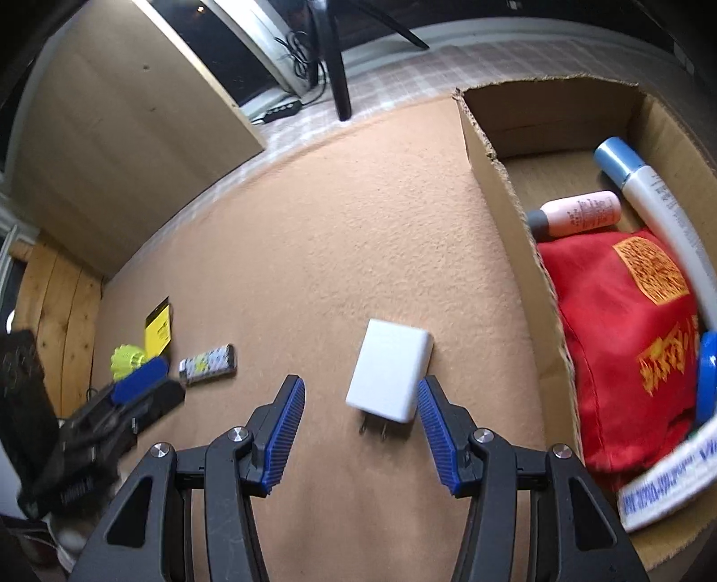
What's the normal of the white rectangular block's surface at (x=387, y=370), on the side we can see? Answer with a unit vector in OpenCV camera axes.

[-0.41, -0.34, -0.85]

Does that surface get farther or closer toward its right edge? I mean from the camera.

closer

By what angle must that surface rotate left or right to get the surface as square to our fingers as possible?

turn it 28 degrees right

